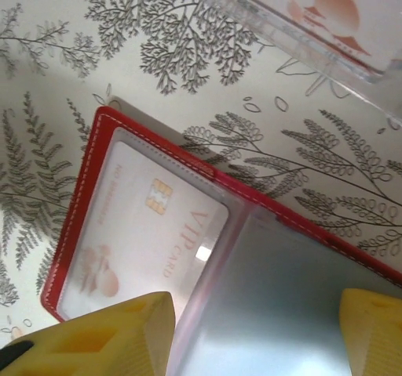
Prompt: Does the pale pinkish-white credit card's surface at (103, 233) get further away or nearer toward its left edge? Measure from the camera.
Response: further away

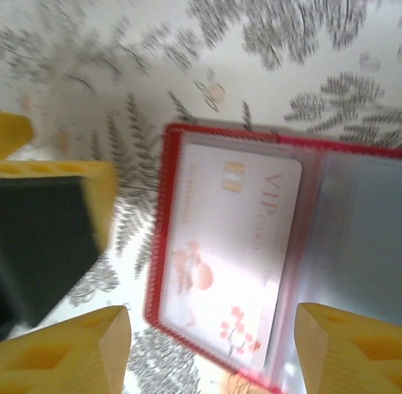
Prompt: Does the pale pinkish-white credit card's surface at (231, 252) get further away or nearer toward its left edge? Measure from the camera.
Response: further away

